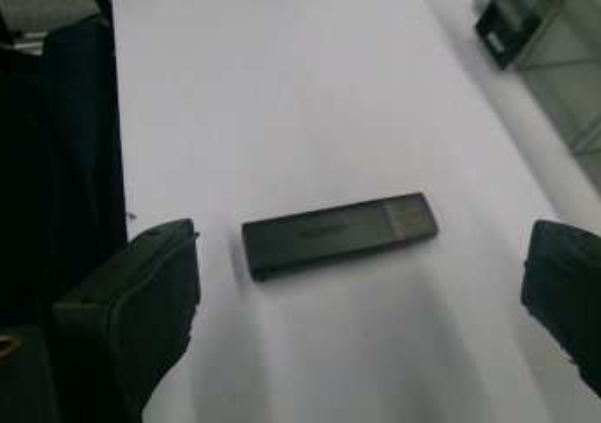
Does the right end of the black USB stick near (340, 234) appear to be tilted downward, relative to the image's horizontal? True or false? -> False
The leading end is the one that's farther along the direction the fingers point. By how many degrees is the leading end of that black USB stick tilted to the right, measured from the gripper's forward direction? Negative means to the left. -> 75
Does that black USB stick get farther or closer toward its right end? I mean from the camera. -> Farther
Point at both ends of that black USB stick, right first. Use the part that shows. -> (434, 214) and (246, 253)
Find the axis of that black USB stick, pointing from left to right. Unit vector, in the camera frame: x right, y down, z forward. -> [0.97, -0.18, 0.15]
